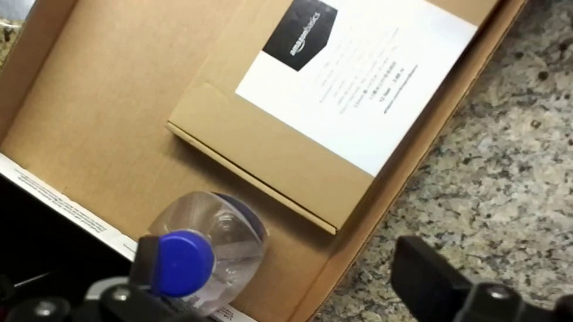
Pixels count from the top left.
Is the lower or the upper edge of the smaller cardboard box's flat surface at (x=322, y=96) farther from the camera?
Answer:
upper
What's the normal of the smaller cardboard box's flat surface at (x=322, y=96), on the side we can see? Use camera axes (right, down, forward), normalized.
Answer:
(0.01, -0.12, -0.99)
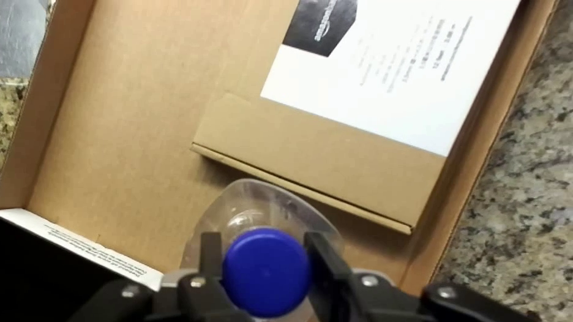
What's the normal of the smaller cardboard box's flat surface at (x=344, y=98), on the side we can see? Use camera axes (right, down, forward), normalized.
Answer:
(-0.11, -0.15, -0.98)
